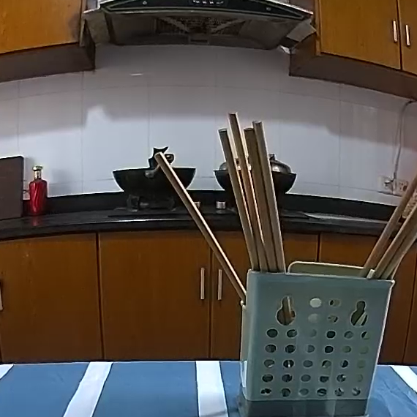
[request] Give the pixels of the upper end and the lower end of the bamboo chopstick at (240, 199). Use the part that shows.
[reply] (223, 128) and (256, 271)
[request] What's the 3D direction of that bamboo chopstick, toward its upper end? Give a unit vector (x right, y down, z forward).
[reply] (-0.24, -0.89, -0.38)
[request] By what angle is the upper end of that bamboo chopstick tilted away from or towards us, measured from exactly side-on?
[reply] Towards us by 23°
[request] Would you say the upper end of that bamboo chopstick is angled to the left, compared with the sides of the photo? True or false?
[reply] True
